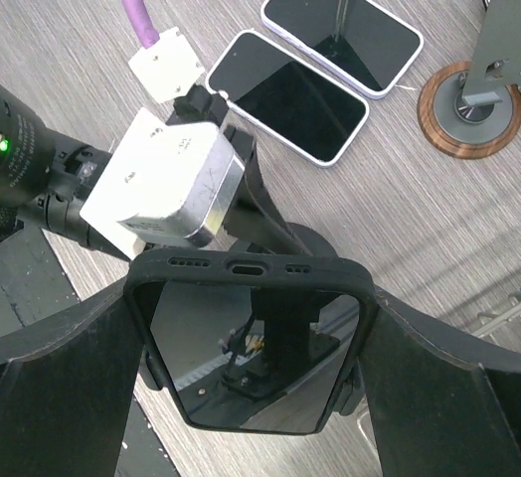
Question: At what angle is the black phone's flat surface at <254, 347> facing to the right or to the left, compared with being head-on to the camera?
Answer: Left by 6°

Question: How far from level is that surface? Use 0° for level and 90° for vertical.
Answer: 47°

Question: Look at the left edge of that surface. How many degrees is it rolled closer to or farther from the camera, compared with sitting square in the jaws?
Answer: Farther by 3°

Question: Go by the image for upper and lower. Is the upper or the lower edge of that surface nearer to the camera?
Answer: Upper

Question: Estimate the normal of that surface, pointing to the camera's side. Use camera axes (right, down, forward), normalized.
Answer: (-0.04, 0.66, -0.75)

